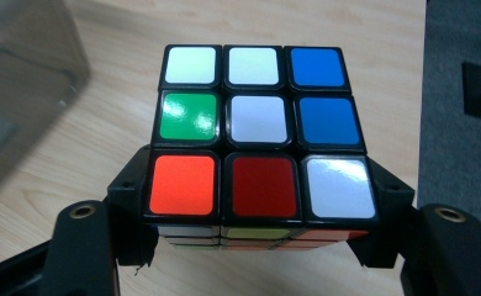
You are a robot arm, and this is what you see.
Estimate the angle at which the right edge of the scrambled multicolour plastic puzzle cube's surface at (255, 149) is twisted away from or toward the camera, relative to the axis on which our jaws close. 1° toward.
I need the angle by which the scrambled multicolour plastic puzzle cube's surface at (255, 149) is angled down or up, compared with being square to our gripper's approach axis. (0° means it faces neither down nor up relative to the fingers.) 43° up.
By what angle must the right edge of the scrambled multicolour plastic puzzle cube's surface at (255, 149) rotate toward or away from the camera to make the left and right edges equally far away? Turn it 7° toward the camera.
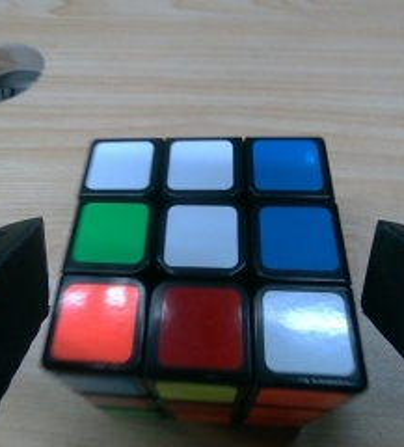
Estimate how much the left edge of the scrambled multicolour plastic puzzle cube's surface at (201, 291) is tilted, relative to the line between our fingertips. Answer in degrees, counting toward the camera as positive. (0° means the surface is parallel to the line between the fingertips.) -6
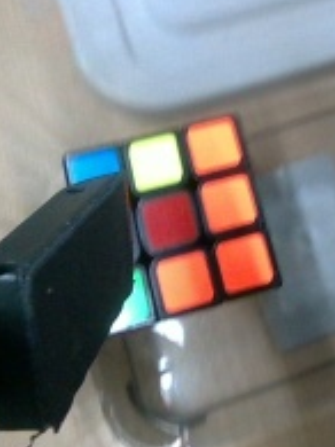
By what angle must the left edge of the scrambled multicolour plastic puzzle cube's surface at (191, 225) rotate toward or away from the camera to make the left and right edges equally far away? Turn it 4° toward the camera.
